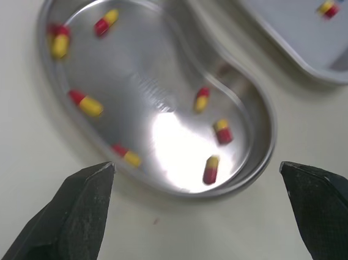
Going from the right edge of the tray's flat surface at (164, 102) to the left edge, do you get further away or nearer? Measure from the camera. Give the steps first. Normal (right, down, forward): [0.19, -0.33, -0.92]
Result: Nearer
